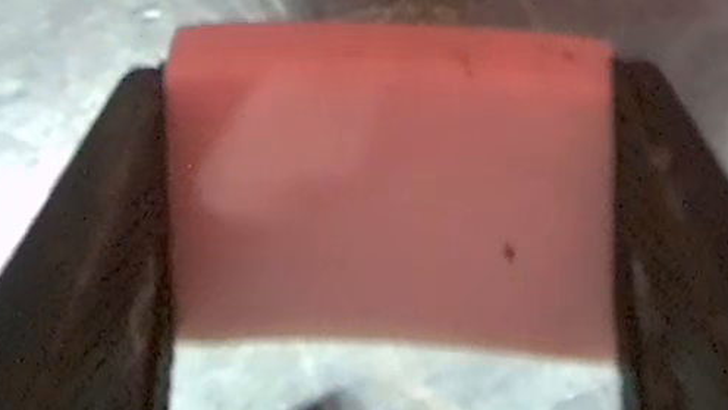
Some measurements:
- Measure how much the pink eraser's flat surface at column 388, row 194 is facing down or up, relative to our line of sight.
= down by 25 deg
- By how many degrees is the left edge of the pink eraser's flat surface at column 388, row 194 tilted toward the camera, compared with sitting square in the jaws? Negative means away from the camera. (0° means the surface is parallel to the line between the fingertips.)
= -1
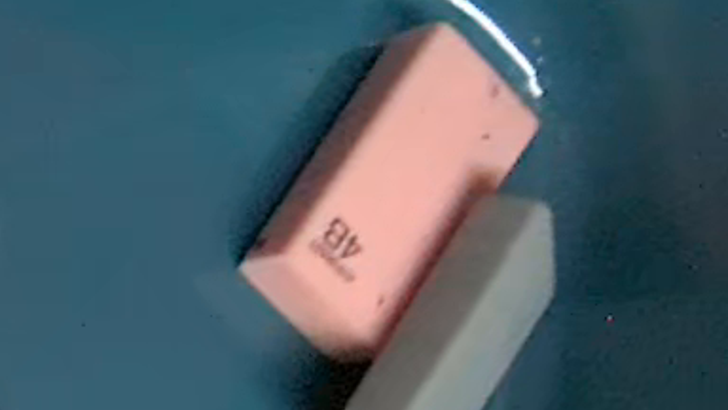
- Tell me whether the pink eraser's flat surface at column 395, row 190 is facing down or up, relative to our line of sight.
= up
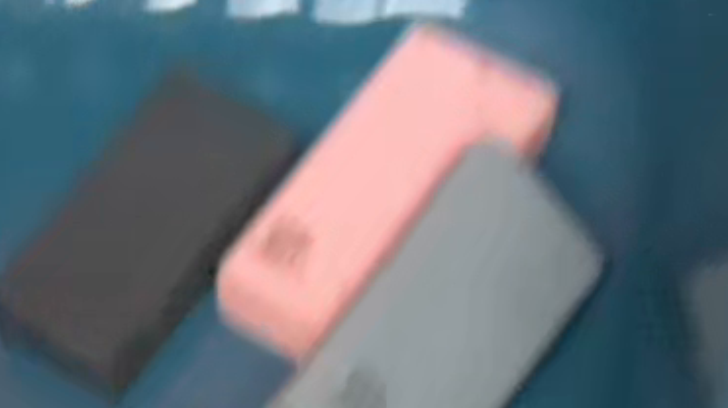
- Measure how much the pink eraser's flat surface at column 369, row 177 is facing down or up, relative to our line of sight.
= up by 43 deg
